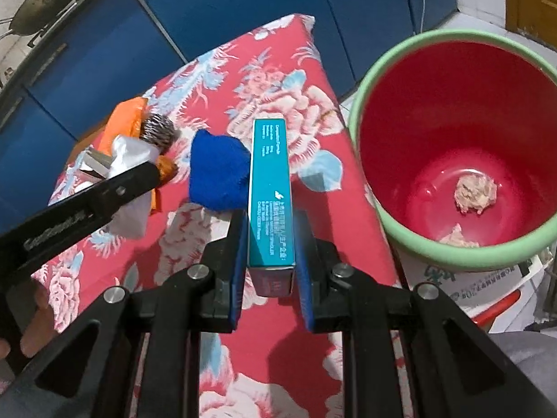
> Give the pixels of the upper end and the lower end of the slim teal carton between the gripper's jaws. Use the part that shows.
x=267, y=118 and x=273, y=297
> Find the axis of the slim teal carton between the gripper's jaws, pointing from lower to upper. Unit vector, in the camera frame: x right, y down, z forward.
[-0.05, -0.84, 0.54]
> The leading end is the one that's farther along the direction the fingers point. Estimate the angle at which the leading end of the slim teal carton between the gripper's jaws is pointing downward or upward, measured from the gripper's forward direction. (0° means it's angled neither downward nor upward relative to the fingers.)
30 degrees up
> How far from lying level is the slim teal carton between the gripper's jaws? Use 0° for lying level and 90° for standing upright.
2 degrees
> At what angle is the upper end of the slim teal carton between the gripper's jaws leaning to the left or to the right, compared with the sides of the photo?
2 degrees left
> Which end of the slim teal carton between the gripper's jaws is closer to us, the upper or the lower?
lower
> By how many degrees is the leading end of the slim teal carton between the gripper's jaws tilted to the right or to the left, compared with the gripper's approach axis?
2 degrees left
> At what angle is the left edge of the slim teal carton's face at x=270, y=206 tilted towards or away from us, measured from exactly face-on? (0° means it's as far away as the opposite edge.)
4 degrees away
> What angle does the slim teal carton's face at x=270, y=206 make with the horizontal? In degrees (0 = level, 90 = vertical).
23 degrees
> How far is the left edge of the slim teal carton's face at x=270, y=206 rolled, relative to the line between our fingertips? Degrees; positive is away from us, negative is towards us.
4
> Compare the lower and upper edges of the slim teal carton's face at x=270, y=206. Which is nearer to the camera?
lower
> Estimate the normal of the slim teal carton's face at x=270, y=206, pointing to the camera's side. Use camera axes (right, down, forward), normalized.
[-0.04, -0.55, -0.83]
